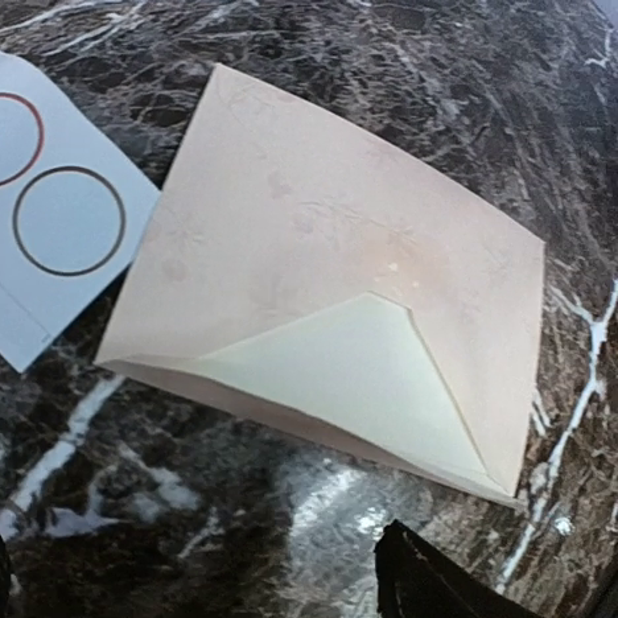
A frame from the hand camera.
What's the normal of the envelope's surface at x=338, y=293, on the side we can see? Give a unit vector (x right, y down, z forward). (0.40, -0.20, -0.89)
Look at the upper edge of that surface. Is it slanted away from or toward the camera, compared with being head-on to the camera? Away
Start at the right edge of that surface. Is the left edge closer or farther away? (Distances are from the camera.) Closer
